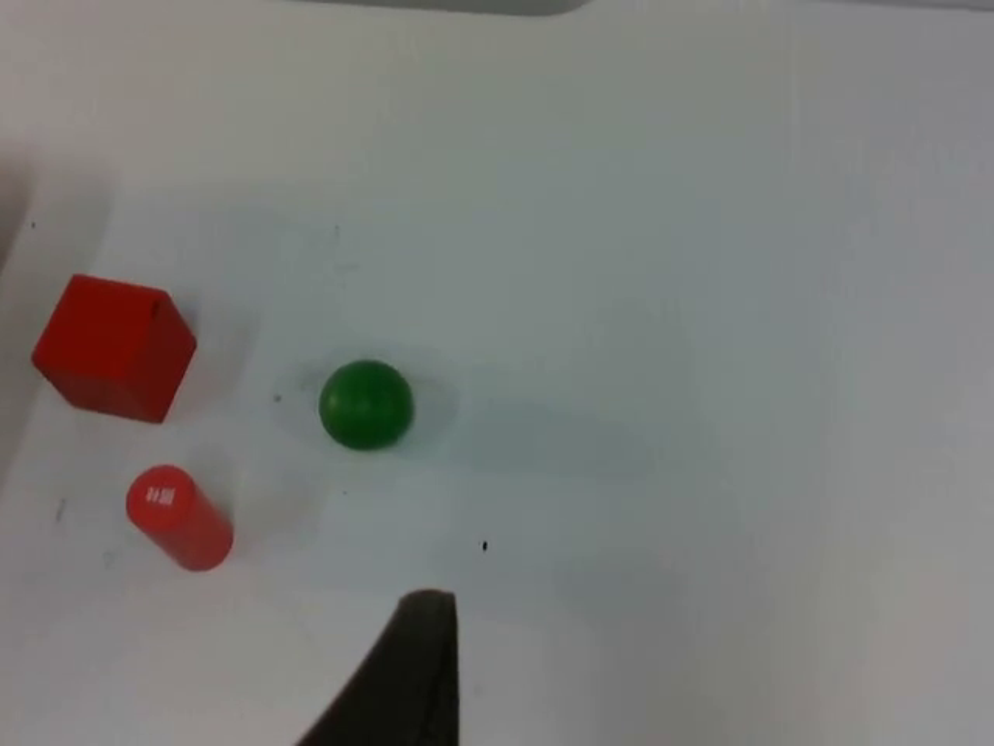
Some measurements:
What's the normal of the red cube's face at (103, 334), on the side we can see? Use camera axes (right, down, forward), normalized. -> (-0.01, -0.45, -0.89)
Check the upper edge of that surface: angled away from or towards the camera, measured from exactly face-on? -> Away
